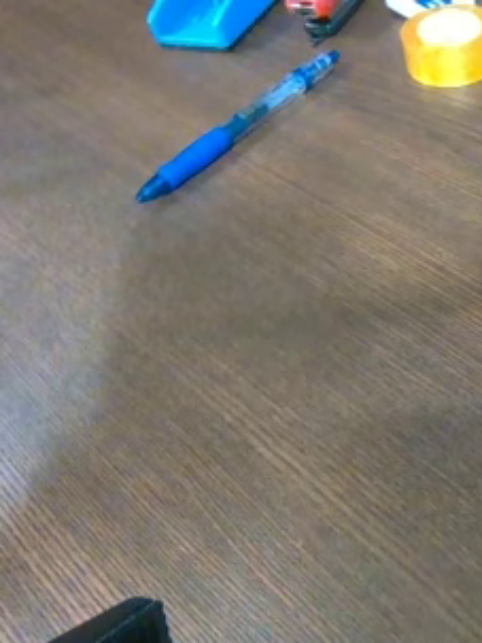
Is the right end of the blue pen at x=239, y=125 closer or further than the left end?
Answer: further
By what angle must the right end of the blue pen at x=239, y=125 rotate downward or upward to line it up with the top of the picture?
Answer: turn it 37 degrees down
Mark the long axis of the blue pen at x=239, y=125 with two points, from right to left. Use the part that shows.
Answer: x=338, y=53 and x=139, y=200
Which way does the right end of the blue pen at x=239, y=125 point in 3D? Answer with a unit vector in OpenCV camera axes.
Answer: x=0.67, y=-0.67, z=0.32
